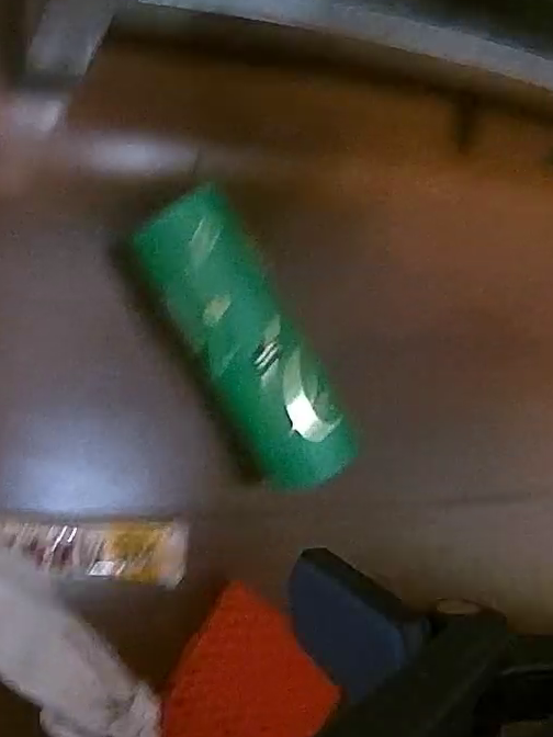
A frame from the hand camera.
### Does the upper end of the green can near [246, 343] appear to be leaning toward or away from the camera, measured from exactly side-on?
toward

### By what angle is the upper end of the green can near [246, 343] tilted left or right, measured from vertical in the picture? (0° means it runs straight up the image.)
left by 27 degrees

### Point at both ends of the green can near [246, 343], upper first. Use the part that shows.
[172, 203] and [316, 485]

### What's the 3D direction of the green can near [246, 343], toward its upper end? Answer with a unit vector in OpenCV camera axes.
x=-0.45, y=-0.87, z=-0.19

